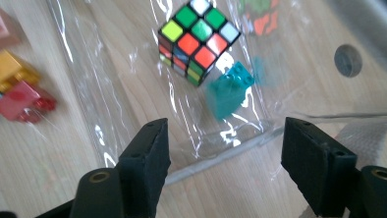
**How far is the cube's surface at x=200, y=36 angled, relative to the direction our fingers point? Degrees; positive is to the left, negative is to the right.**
-14

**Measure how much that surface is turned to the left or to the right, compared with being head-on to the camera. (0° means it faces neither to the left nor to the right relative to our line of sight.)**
right by 13 degrees

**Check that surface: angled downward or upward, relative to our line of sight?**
up

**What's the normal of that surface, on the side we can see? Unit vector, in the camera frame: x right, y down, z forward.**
[0.17, -0.14, -0.98]

